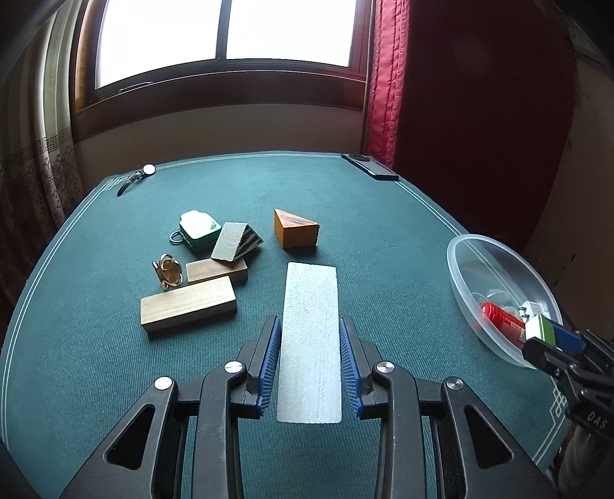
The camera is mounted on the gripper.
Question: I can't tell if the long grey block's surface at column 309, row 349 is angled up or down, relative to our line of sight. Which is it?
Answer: up

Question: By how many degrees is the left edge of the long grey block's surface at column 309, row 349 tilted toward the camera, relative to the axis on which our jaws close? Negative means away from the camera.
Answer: 6

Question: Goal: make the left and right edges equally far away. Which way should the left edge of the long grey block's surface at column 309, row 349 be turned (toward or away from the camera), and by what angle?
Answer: turn it away from the camera by 8°

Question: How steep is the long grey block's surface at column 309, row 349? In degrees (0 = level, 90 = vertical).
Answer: 9°

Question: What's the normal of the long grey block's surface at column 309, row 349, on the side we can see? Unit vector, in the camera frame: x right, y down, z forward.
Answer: [0.11, -0.66, -0.74]

